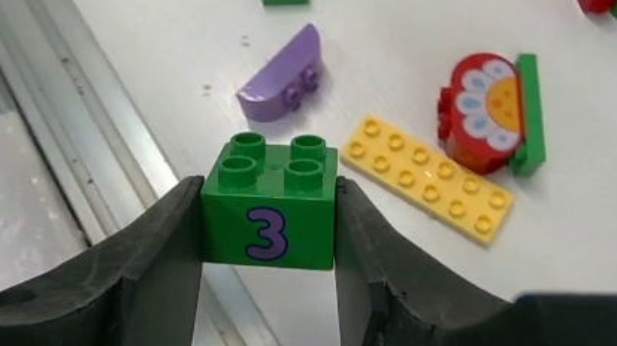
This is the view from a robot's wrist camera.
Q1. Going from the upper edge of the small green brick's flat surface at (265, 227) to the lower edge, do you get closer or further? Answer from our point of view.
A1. Further

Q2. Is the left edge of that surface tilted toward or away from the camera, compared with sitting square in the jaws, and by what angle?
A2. Away by 5 degrees

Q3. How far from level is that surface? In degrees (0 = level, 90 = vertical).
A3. 47 degrees

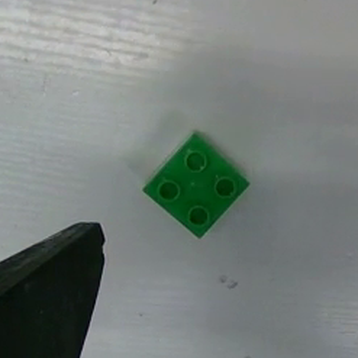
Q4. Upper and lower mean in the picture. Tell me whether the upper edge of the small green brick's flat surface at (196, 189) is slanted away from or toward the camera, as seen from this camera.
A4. Toward

